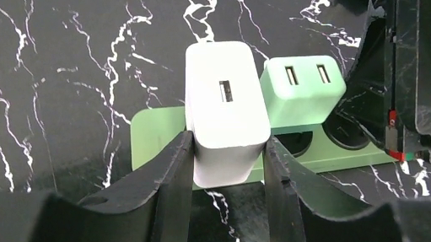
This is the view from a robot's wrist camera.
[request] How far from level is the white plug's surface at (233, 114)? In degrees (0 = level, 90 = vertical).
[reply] 4°
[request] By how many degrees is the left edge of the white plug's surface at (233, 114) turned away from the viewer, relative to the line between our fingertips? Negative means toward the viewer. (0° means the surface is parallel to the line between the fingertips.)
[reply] -6
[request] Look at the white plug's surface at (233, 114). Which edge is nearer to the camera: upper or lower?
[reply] the lower edge
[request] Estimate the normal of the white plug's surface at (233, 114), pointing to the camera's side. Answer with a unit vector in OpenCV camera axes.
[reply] [0.07, -0.41, -0.91]
